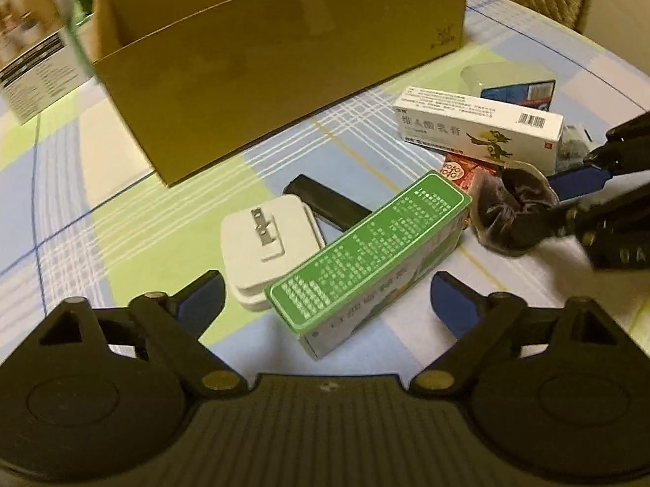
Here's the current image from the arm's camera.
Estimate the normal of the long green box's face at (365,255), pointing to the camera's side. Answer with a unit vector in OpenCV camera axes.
(-0.09, -0.48, -0.87)
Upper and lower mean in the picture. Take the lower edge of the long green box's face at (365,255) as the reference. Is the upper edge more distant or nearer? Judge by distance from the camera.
More distant.
